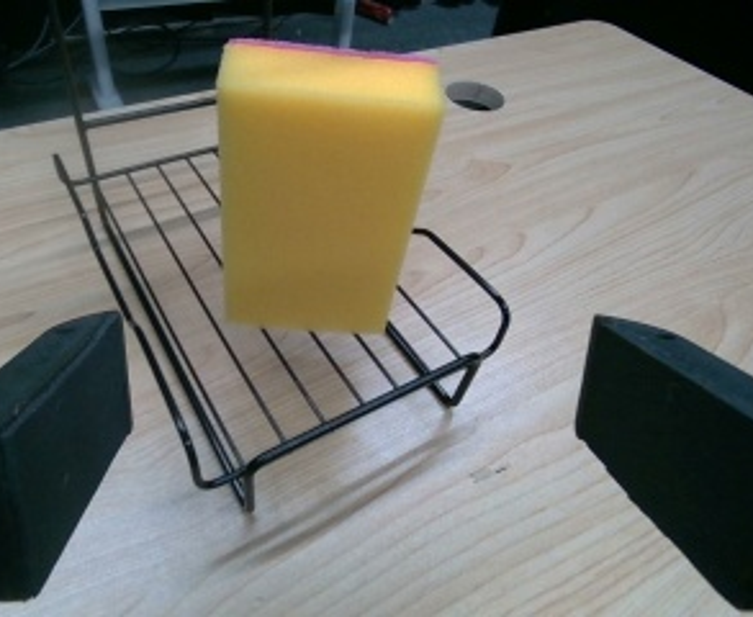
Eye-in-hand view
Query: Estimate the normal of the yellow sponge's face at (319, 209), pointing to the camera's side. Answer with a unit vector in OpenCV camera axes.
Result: [0.07, 0.73, -0.68]
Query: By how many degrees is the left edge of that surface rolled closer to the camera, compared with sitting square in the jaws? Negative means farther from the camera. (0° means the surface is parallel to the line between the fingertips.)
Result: -1
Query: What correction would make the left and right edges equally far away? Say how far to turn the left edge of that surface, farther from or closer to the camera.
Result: 0°
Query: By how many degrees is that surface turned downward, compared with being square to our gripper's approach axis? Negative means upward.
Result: 29
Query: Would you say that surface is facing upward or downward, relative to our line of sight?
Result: Down
